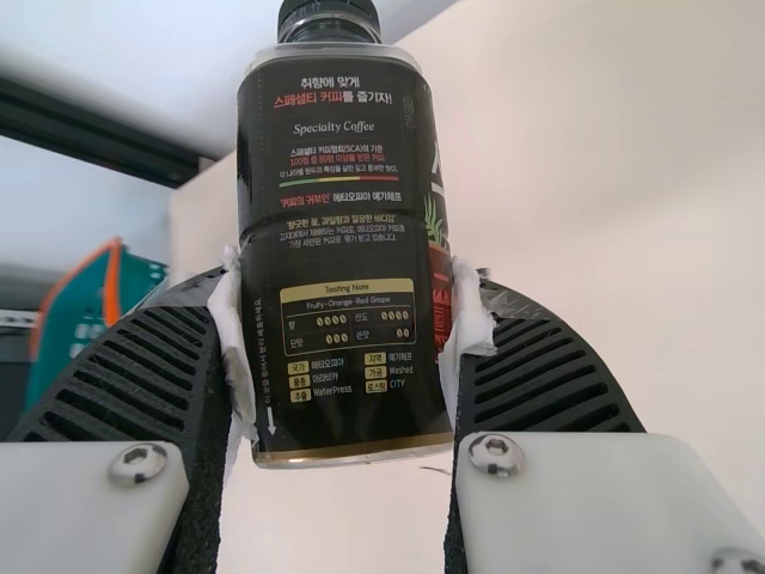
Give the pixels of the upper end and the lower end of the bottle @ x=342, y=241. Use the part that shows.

x=330, y=0 and x=353, y=462

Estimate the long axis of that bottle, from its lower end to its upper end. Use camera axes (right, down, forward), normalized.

x=-0.06, y=-0.99, z=0.15

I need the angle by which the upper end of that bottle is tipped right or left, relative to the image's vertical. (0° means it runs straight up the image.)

left by 3 deg

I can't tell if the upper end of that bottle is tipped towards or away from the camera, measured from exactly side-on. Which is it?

away

